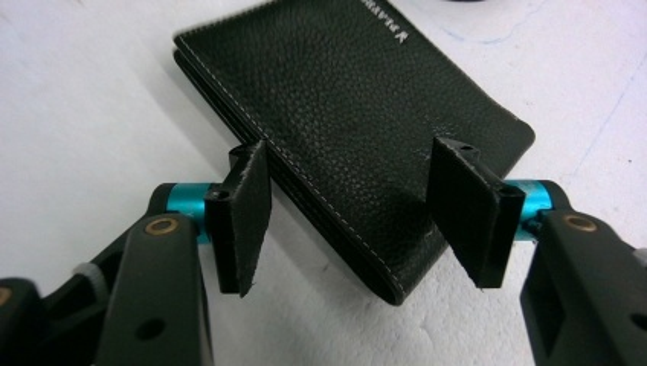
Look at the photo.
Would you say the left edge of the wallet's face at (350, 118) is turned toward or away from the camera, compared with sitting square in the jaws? toward
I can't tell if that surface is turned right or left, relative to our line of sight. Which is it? right
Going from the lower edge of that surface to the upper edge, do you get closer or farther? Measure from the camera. farther
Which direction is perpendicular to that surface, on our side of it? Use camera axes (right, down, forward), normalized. x=0.27, y=-0.39, z=-0.88
